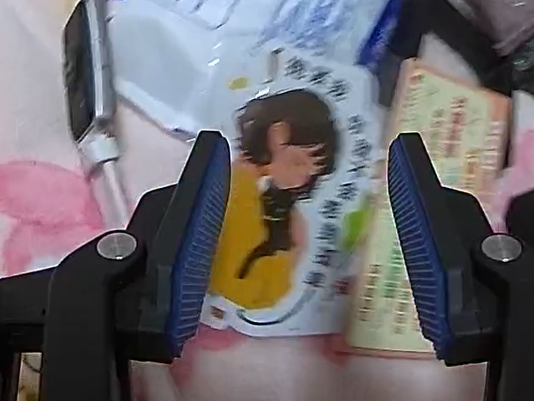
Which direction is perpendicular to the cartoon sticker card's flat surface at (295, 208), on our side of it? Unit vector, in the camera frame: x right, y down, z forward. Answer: [0.35, 0.06, -0.93]
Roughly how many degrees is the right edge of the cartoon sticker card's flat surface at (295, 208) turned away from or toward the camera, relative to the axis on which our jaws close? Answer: 24 degrees away from the camera
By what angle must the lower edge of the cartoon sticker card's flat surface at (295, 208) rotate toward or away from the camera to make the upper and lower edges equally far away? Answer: turn it 4 degrees toward the camera
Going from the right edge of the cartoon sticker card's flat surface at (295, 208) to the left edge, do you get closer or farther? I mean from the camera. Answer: closer
